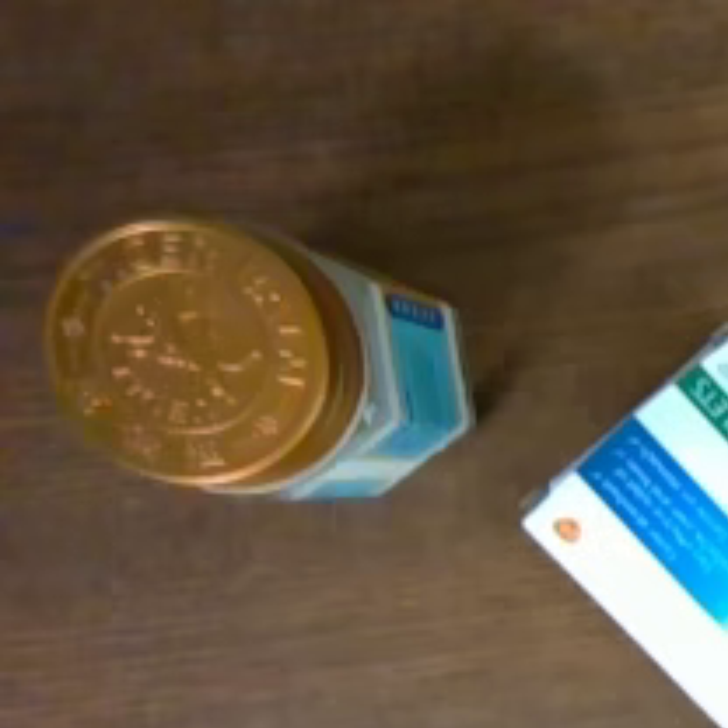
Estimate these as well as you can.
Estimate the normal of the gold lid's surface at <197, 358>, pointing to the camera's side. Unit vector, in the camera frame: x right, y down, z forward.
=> [-0.45, -0.05, -0.89]
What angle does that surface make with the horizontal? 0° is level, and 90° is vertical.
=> 1°.
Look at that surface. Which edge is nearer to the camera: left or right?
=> The right edge.
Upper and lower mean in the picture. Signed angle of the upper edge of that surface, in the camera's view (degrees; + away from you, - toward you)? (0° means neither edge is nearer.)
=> 3
